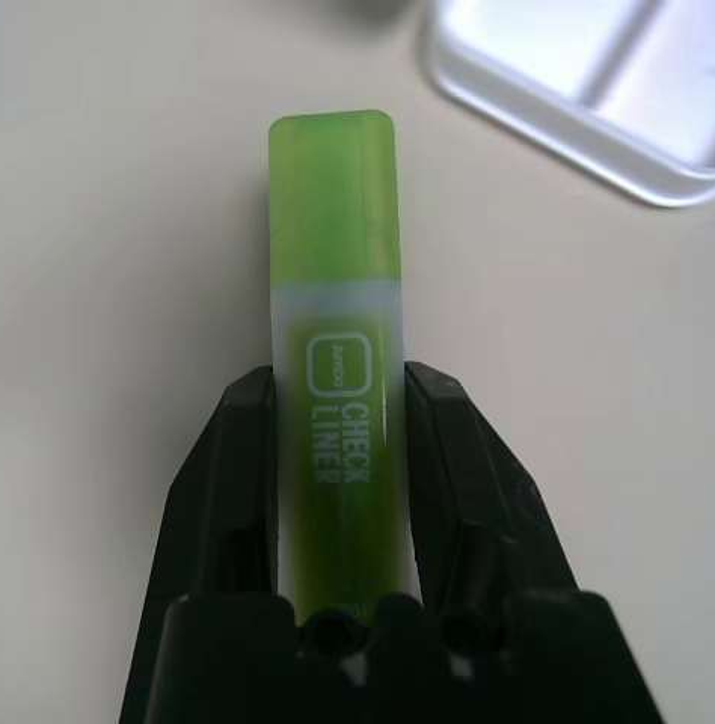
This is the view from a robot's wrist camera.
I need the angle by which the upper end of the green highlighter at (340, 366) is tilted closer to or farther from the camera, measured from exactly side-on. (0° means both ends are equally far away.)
farther from the camera by 7°
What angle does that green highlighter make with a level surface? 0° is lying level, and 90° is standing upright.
1°
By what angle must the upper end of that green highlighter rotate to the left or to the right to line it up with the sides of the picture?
turn it to the right by 1°
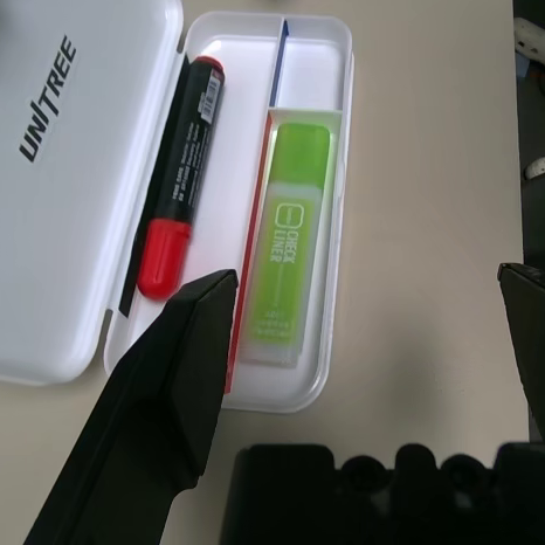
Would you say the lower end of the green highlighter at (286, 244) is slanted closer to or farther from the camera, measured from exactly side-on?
closer to the camera
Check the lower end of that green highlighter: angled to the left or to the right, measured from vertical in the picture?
to the left
